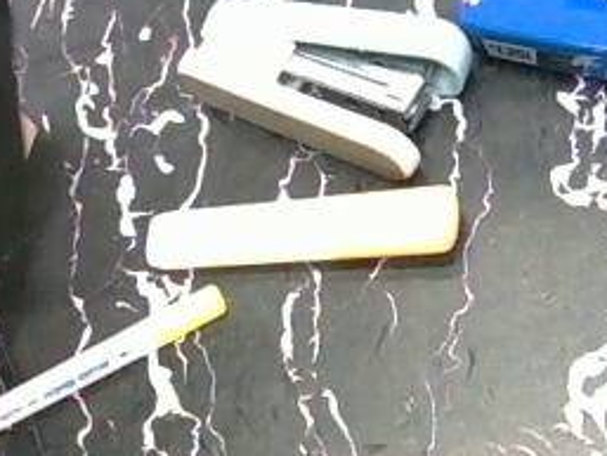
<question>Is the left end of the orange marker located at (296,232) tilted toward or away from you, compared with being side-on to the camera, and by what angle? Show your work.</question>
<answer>Ends: left (144,245); right (458,217)
Axis, right to left (right, down, forward): [-0.94, 0.07, 0.35]
Result: 21° away</answer>
